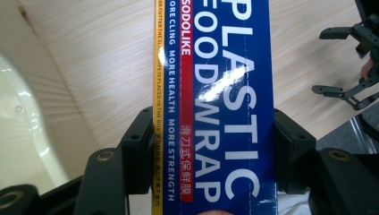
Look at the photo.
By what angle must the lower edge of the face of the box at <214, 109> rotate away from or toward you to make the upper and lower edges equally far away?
Turn it 6 degrees away from me.
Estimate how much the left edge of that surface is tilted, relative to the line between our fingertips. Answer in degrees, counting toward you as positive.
3
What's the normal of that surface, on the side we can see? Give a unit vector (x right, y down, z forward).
[0.05, -0.11, -0.99]
